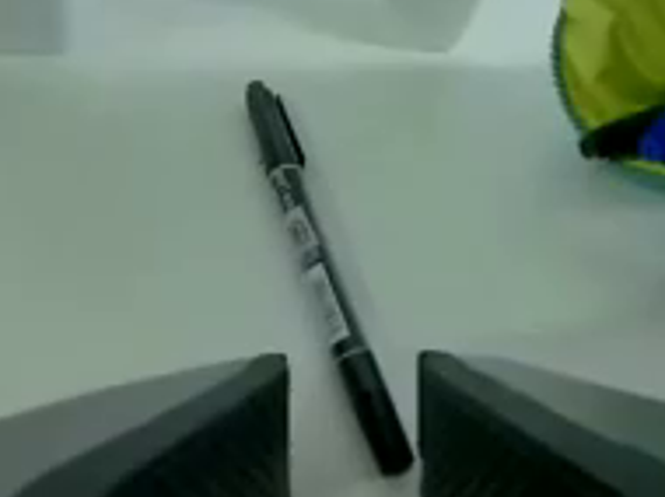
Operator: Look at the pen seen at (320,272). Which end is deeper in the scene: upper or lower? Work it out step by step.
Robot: Ends: lower (397,474); upper (254,81)
Axis, upper to lower (right, down, forward): x=0.31, y=0.78, z=-0.54
Result: The upper end
